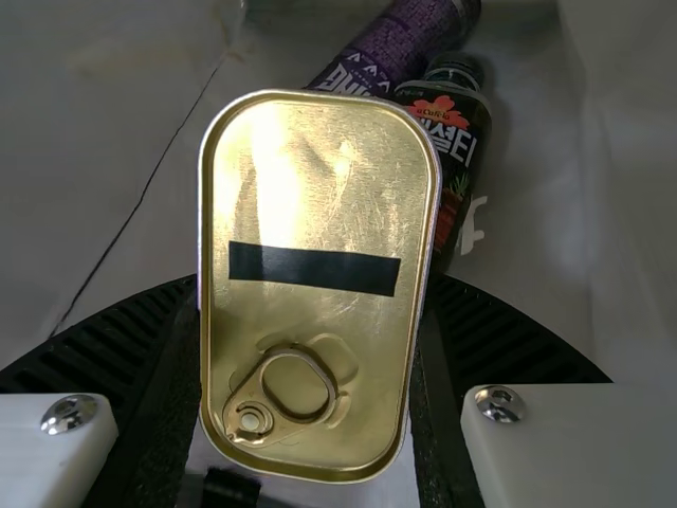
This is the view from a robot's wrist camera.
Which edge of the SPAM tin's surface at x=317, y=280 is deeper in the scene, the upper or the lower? lower
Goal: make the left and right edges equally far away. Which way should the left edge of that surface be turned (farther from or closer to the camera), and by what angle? turn it closer to the camera by 7 deg
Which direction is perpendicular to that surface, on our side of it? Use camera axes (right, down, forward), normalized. (-0.07, 0.15, -0.99)
